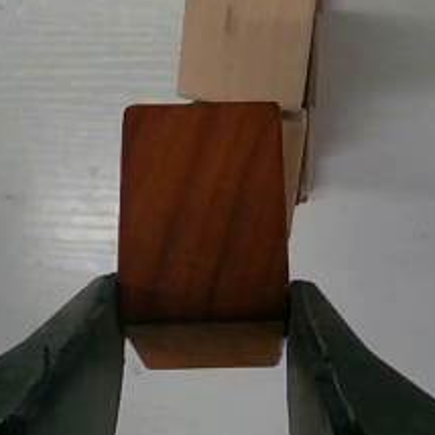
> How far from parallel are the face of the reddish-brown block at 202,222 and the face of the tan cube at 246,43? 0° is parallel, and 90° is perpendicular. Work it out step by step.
Normal (right, down, forward): (0.01, -0.28, -0.96)
Other normal: (-0.13, 0.21, -0.97)
Result: 30 deg
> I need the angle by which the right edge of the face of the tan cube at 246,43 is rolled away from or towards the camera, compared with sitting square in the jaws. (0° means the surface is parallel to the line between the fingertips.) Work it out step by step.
Normal (right, down, forward): (-0.13, 0.21, -0.97)
Line between the fingertips: (1.00, 0.00, -0.03)
Result: towards by 6 deg
